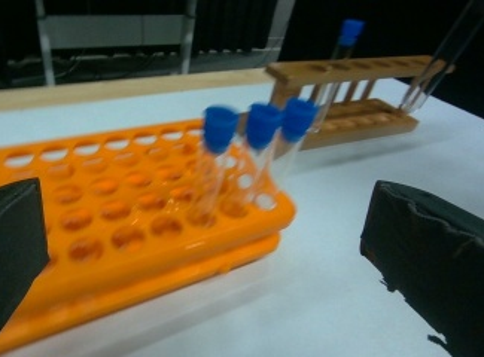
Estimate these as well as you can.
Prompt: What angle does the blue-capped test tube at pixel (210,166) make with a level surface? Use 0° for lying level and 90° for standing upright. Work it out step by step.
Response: Ends: upper (221,106); lower (200,226)
Axis, lower to upper (right, down, forward): x=0.20, y=-0.73, z=-0.66
Up: x=0.23, y=-0.77, z=-0.60
Result: 85°

